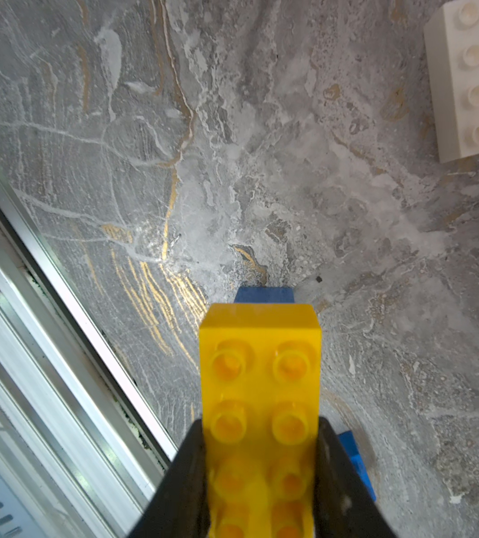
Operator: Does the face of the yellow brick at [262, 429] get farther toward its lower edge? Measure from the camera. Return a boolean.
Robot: true
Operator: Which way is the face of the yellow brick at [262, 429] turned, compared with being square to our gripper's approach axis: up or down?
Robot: up
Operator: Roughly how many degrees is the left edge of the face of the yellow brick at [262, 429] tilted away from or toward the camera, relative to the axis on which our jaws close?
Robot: 1 degree away from the camera
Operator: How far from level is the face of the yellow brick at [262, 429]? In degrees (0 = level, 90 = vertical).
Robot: 5 degrees
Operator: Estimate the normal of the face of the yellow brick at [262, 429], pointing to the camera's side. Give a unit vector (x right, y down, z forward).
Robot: x=-0.11, y=0.10, z=-0.99
